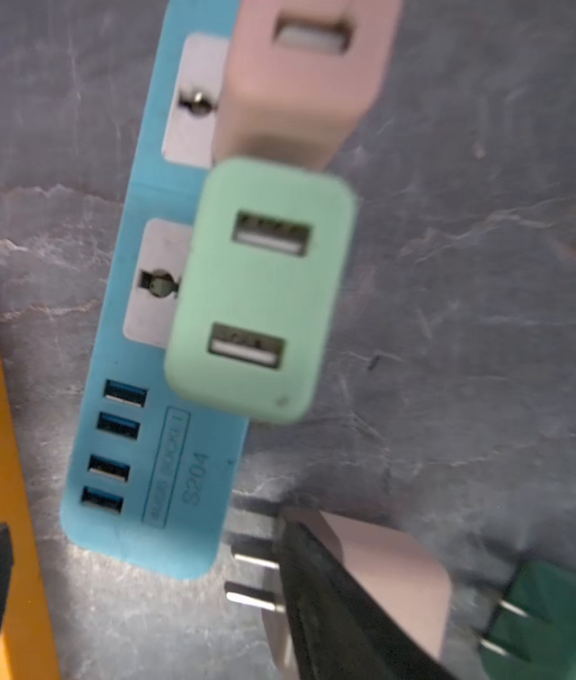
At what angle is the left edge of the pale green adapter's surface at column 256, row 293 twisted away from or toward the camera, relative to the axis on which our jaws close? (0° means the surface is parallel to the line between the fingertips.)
Away from the camera by 7°
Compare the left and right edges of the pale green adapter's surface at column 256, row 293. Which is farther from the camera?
The right edge
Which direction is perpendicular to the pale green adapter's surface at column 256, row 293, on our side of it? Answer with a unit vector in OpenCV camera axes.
(0.24, 0.05, -0.97)
